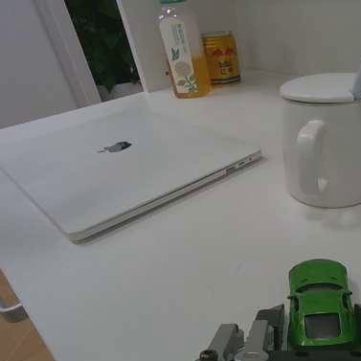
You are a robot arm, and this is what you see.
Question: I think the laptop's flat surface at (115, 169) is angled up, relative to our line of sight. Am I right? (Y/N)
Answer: Y

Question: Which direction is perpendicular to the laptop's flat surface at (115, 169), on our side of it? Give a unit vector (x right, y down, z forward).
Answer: [-0.25, -0.88, -0.41]

